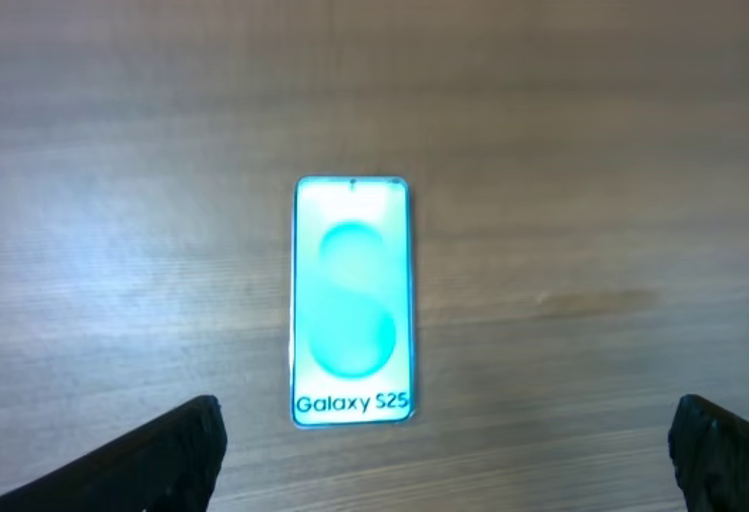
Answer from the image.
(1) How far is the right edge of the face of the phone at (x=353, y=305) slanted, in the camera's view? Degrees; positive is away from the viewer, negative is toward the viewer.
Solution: -4
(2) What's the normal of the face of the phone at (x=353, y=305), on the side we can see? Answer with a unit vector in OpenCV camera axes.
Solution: [-0.03, -0.16, -0.99]
